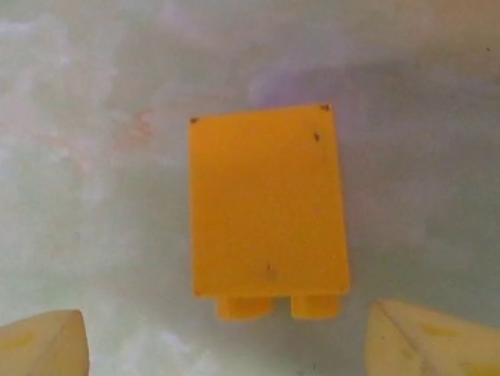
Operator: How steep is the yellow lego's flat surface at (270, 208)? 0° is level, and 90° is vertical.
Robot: 1°
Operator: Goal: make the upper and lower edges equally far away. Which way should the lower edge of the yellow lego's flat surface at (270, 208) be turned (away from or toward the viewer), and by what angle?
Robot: turn it away from the viewer by 6°
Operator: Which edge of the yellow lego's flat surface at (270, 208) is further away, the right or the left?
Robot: the left edge
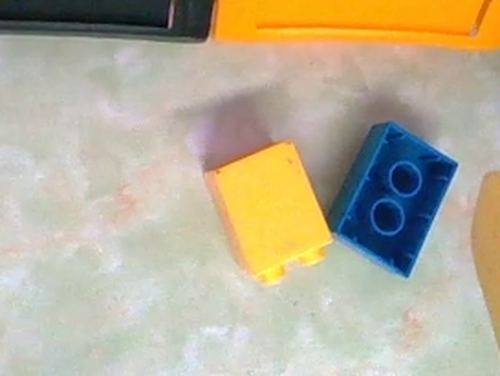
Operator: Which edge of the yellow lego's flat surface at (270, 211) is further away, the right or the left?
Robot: the right edge
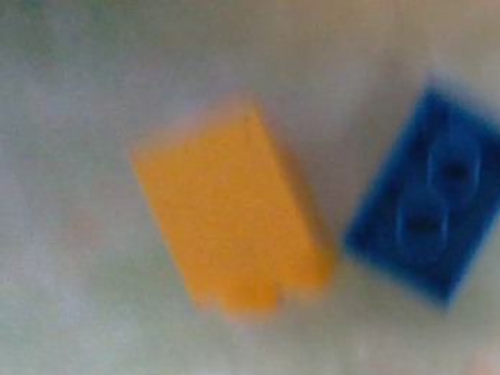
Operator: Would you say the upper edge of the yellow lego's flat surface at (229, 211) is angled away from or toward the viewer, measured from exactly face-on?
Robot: away from the viewer
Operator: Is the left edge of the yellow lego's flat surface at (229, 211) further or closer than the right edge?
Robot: further
